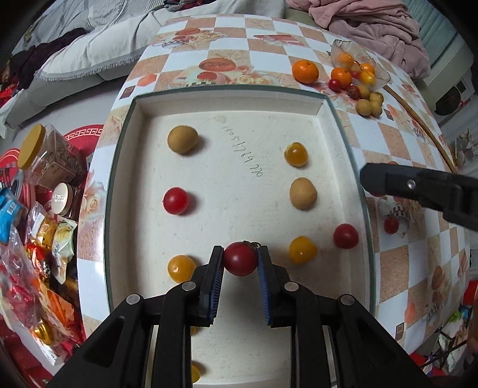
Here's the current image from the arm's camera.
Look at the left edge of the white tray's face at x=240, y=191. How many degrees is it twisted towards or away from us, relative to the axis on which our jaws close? 4° towards us
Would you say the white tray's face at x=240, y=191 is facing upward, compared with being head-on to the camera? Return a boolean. True
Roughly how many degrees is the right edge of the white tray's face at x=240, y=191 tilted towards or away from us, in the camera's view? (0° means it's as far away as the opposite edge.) 5° away from us
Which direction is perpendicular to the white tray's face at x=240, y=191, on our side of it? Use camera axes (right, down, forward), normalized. (0.07, -0.31, -0.95)
